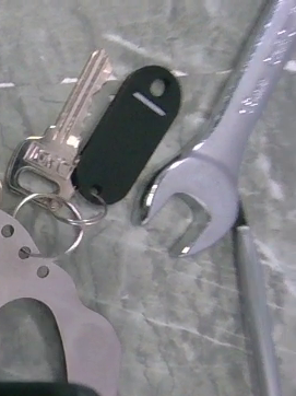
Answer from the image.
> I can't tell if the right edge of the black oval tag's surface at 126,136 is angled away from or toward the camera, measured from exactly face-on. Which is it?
away from the camera
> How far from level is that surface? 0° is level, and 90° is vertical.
1°
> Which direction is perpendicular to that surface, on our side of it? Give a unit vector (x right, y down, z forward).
(0.58, 0.06, -0.81)
